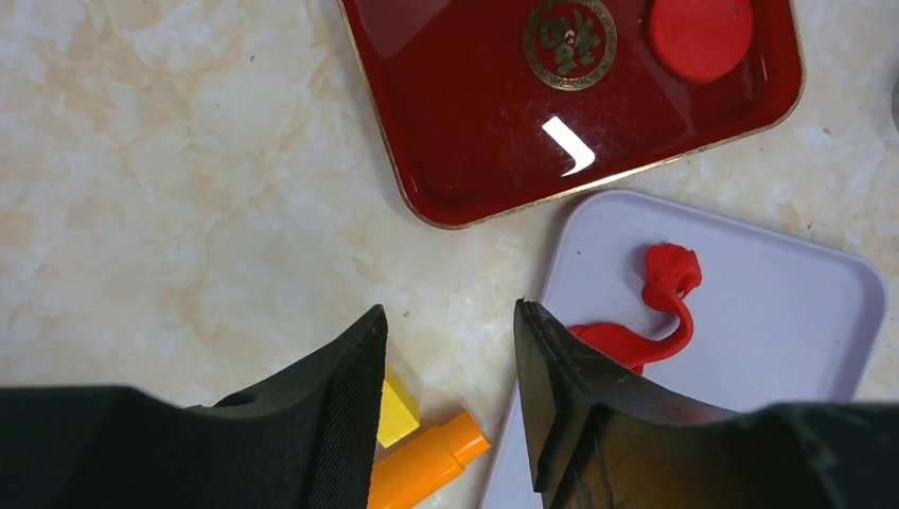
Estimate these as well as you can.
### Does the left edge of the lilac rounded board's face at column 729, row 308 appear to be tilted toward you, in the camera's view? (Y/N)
Y

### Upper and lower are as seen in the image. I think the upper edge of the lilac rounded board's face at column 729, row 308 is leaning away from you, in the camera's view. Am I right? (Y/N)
N

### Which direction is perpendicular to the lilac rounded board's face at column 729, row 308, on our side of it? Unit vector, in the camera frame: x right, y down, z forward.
[0.08, 0.12, -0.99]

